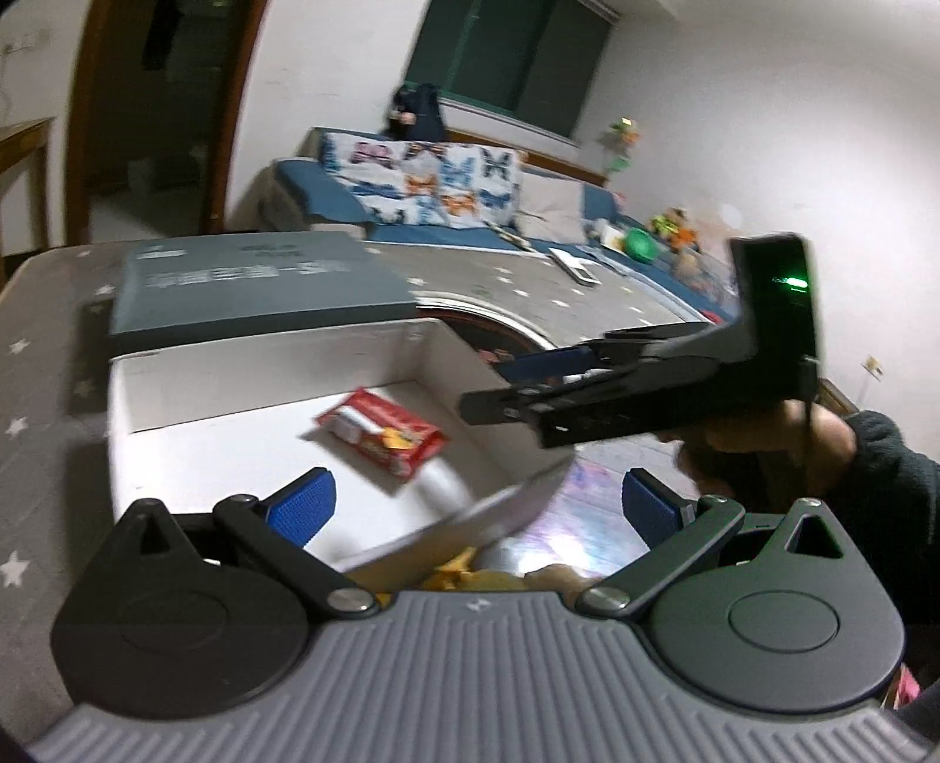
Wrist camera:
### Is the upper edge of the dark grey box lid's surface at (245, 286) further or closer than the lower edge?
further

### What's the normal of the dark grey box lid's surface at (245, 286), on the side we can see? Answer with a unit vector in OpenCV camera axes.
x=0.28, y=-0.79, z=-0.55

